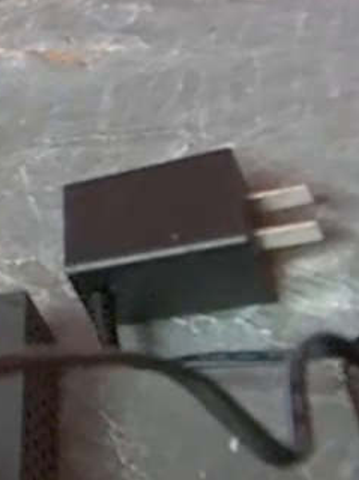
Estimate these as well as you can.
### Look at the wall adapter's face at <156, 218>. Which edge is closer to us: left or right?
Right

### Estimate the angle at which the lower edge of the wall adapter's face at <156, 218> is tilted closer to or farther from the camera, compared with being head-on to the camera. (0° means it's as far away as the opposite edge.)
Closer by 44 degrees

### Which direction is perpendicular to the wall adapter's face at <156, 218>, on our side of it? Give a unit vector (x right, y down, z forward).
(-0.27, -0.66, -0.70)

